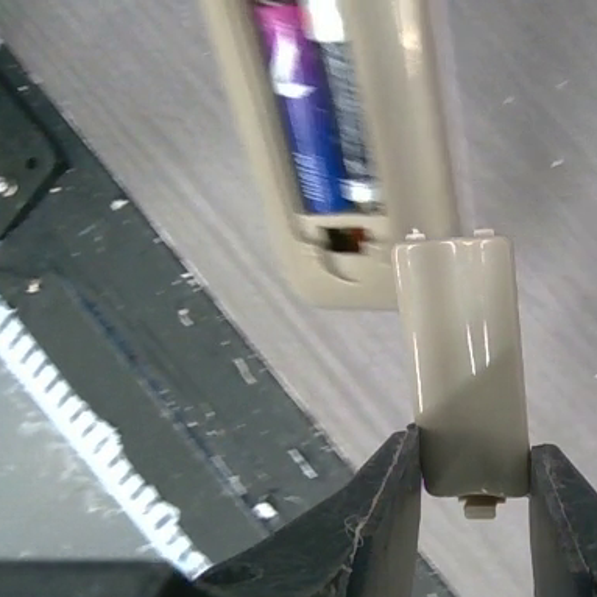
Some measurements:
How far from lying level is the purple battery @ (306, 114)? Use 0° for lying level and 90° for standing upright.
16°.
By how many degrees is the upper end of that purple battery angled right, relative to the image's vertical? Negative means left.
-14
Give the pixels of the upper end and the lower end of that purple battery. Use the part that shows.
(278, 3) and (332, 213)
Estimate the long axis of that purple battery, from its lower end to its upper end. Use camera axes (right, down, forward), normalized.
(-0.26, -0.93, -0.25)
